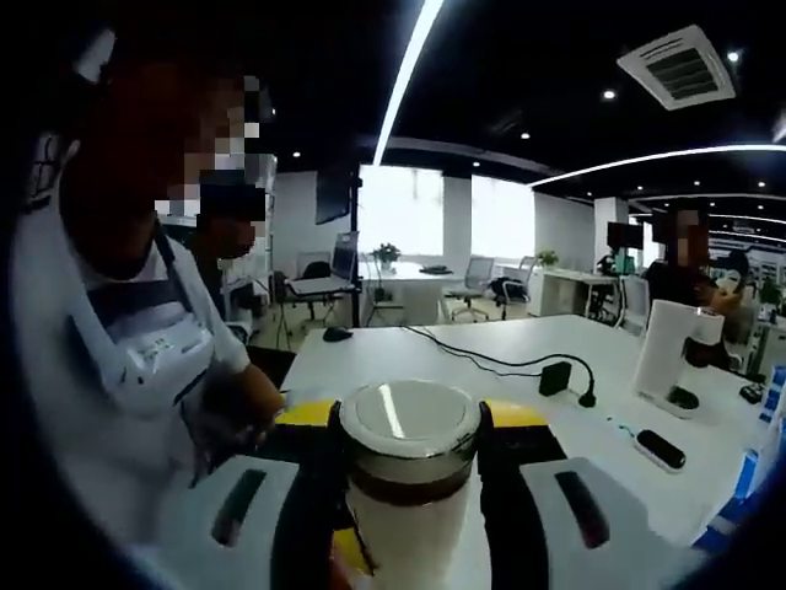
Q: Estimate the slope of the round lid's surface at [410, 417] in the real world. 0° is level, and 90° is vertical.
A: 4°
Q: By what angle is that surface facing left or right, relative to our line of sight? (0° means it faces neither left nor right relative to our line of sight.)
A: 2° right
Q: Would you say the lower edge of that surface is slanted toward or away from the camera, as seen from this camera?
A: Toward the camera
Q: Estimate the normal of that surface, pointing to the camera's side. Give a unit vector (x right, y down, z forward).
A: [0.01, -0.97, -0.26]
